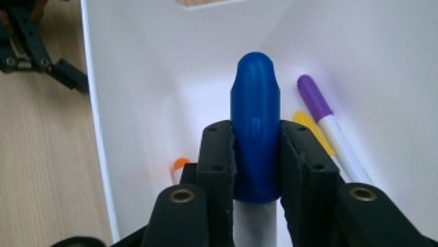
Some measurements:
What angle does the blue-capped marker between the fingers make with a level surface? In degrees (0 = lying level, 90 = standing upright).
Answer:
13 deg.
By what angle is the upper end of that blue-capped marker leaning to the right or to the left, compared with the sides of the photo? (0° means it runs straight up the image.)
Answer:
To the left by 1 deg.
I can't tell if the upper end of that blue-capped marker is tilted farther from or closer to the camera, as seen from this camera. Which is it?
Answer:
Farther from the camera.
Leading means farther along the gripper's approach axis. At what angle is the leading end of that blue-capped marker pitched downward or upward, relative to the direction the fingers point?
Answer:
Upward by 61 deg.
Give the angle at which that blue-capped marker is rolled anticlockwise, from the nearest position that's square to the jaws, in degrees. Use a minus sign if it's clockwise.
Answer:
0
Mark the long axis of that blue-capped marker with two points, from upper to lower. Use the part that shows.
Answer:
255,52 and 258,203
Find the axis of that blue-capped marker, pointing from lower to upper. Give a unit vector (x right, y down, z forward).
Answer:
(0.01, -0.98, 0.19)
